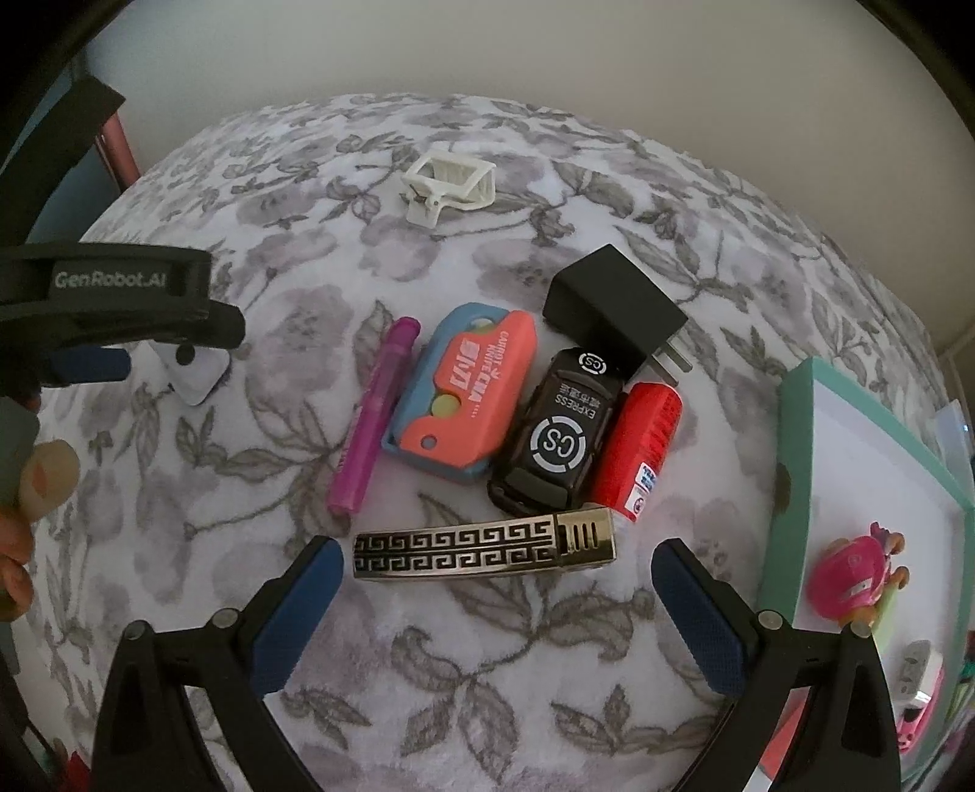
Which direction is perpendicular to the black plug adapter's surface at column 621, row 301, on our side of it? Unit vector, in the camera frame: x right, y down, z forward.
(0.09, -0.38, -0.92)
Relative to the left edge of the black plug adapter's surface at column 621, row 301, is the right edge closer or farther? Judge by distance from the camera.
farther
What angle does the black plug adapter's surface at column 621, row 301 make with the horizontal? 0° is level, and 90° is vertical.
7 deg
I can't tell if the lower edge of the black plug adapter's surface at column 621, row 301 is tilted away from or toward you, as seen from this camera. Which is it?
toward
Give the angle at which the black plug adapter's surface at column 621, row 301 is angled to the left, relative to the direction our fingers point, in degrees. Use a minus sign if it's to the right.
-7
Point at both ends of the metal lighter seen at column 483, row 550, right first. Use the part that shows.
column 614, row 531 and column 352, row 559
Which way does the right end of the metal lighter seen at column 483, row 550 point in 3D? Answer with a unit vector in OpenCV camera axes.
(0.97, -0.19, -0.17)
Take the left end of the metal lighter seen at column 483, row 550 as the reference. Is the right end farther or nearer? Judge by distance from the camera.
nearer
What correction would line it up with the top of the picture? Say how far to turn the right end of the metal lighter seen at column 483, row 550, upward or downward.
turn it 6 deg down
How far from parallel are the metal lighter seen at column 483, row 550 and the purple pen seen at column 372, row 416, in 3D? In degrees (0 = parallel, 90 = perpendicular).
73 deg
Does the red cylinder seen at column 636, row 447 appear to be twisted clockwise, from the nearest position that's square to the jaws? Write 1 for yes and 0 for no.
1
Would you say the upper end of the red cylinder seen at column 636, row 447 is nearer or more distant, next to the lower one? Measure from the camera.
more distant
